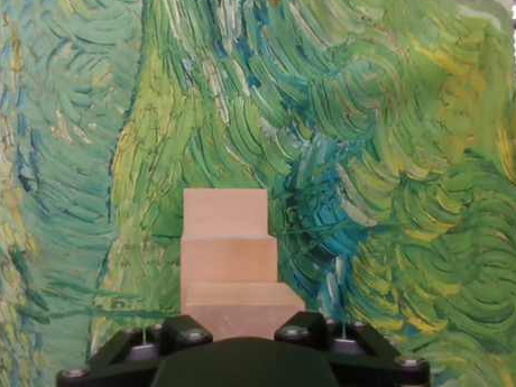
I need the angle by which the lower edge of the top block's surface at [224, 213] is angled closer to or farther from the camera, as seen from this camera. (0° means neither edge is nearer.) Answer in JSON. {"direction": "closer", "degrees": 4}
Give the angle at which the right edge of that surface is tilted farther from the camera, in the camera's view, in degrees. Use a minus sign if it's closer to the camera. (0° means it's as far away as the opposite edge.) 4
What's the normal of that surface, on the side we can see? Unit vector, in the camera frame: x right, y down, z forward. [0.13, -0.11, -0.99]
